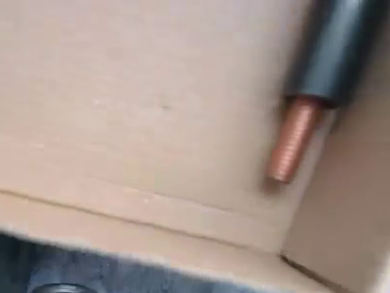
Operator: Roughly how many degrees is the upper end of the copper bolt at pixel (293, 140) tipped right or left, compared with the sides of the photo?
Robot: right by 21 degrees
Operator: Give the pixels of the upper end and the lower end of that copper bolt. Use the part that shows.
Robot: (310, 97) and (277, 181)
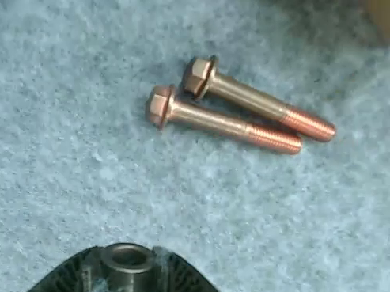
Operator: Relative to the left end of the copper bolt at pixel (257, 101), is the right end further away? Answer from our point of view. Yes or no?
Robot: yes
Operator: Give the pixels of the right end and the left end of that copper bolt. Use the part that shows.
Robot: (333, 136) and (186, 69)
